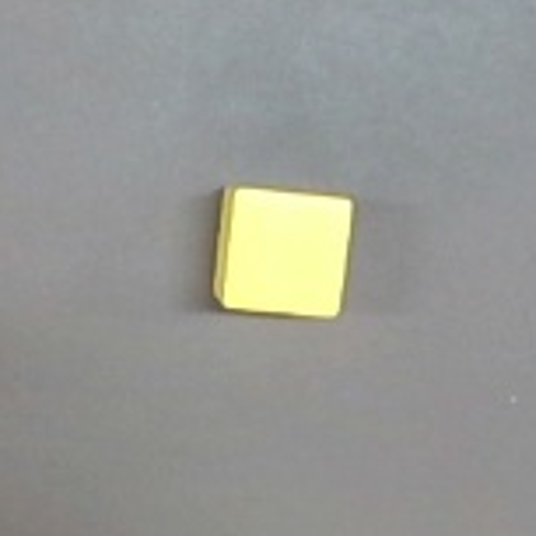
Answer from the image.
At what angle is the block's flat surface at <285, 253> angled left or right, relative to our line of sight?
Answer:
2 deg right.
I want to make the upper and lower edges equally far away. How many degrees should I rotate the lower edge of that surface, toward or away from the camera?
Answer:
Turn it 4 deg toward the camera.
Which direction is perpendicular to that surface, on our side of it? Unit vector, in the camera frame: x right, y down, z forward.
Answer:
(0.02, 0.09, -1.00)
